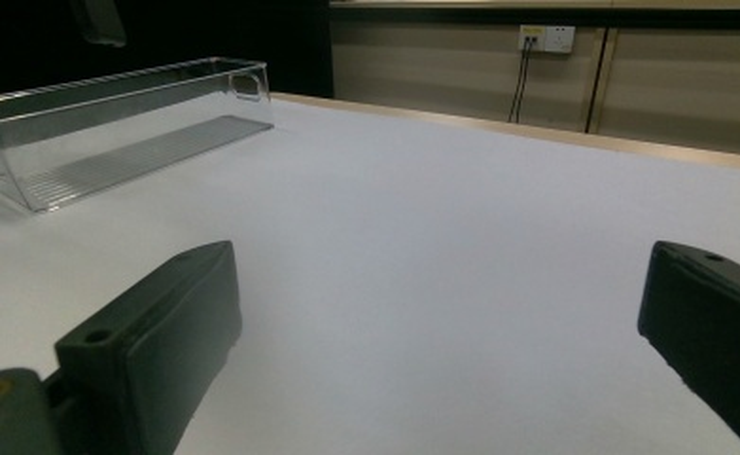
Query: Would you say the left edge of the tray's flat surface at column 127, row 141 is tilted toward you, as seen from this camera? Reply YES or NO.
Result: YES
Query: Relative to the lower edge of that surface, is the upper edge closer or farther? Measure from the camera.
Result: closer
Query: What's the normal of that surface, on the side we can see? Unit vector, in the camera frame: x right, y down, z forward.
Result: (0.80, 0.30, -0.52)
